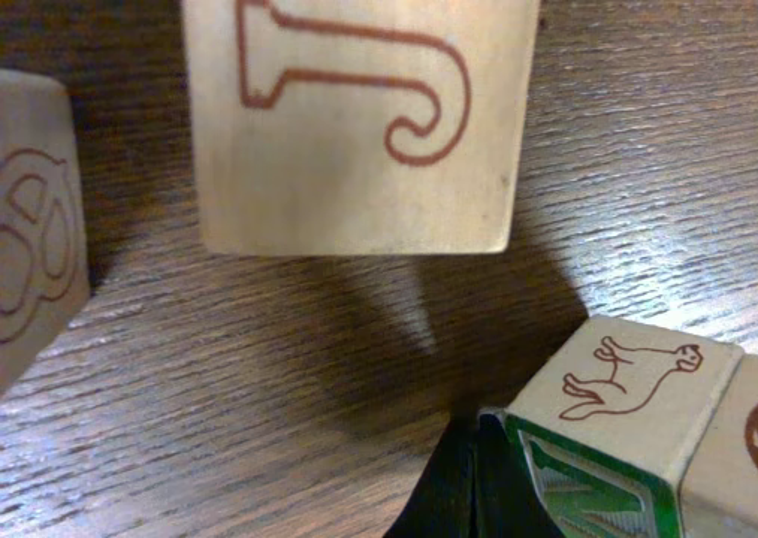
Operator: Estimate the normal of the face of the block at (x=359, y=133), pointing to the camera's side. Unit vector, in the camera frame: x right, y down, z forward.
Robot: [0.16, 0.33, -0.93]
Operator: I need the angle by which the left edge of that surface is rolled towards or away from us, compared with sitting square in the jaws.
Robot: 21 deg towards
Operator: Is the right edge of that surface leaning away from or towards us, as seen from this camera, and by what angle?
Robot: 7 deg away
